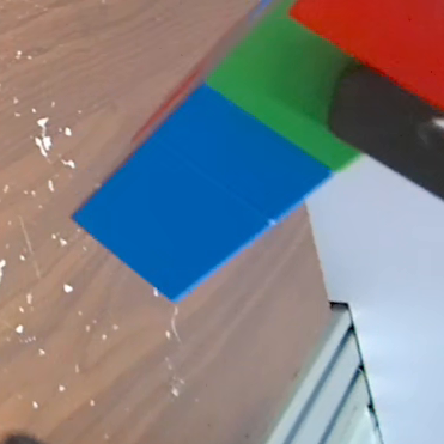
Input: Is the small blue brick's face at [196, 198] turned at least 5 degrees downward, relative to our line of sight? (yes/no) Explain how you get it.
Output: Normal (right, down, forward): [-0.37, 0.44, -0.82]
Result: yes
